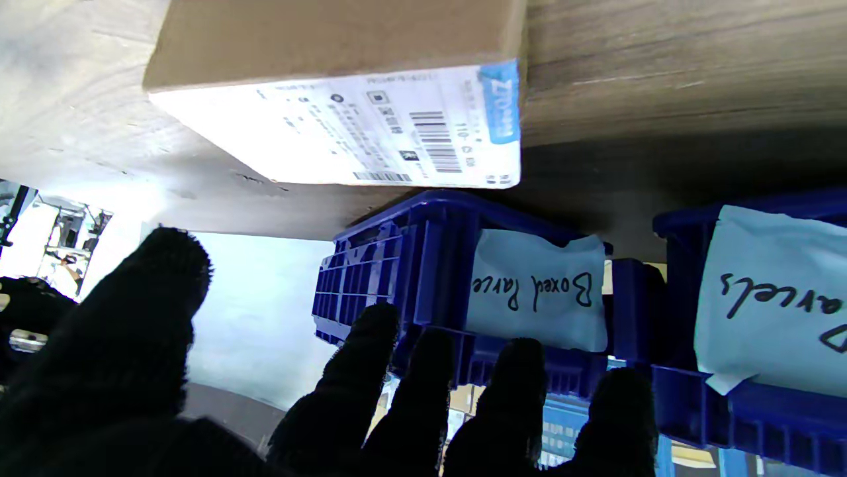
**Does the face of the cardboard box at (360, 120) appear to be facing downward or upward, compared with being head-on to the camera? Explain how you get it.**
Normal (right, down, forward): x=-0.15, y=0.95, z=-0.27
Result: Down.

